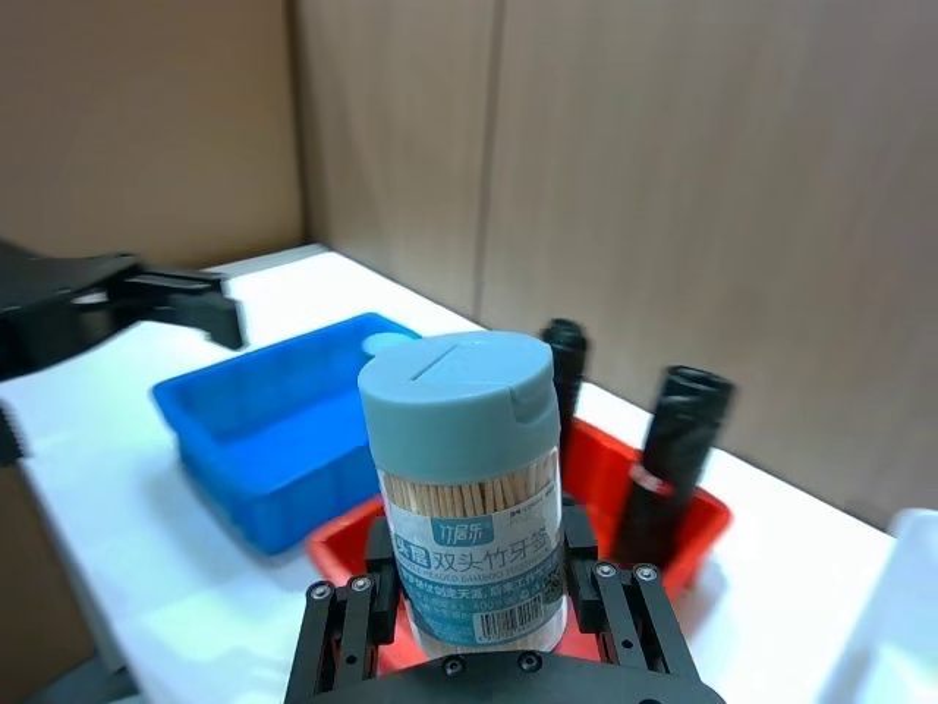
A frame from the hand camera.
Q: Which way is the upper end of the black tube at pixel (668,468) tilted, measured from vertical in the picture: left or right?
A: Right
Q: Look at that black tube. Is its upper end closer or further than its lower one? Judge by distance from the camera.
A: Closer
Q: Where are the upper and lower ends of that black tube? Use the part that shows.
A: (703,370) and (631,567)
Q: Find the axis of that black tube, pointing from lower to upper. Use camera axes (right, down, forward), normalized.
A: (0.16, -0.90, -0.40)
